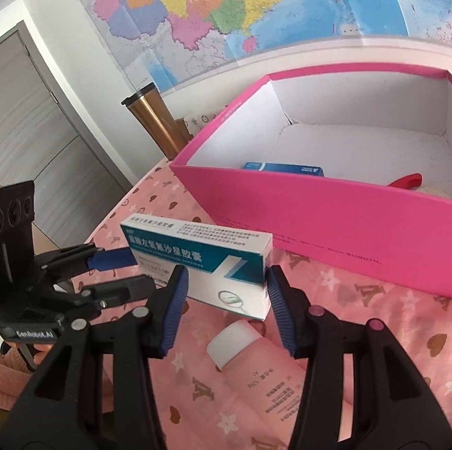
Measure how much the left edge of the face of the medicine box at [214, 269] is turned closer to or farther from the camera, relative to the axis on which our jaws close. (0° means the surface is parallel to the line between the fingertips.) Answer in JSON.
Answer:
{"direction": "farther", "degrees": 24}
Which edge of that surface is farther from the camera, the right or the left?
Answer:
the left edge
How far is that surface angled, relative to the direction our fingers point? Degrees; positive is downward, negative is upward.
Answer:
15
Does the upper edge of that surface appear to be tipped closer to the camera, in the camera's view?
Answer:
yes
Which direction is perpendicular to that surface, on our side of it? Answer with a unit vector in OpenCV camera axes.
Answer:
(-0.41, 0.48, -0.77)
